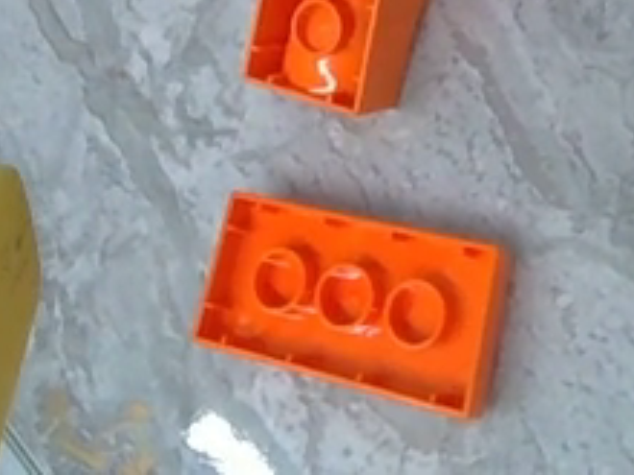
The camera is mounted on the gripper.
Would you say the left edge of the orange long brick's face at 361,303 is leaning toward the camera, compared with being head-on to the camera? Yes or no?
no

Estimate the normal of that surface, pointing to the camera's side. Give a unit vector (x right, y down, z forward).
(-0.44, -0.09, -0.89)

